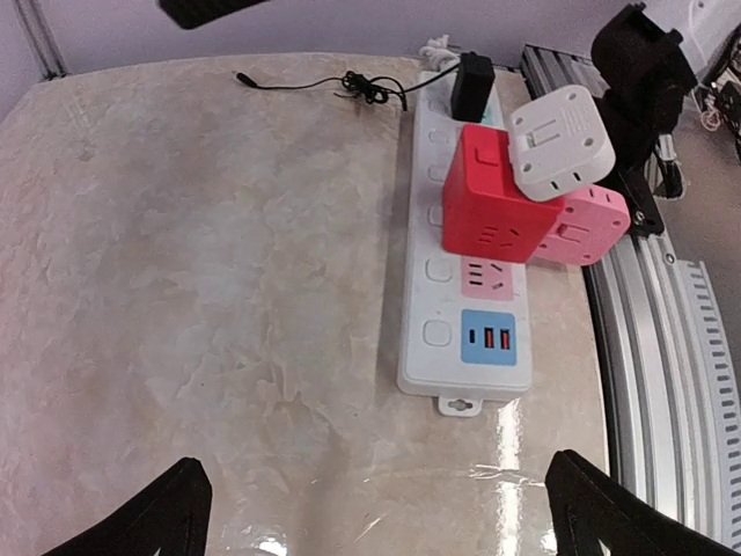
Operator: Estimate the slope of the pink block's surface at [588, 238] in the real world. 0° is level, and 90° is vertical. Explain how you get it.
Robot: Normal (right, down, forward): (-0.16, 0.85, -0.50)
Up: (0.03, -0.49, -0.87)
Result: 89 degrees
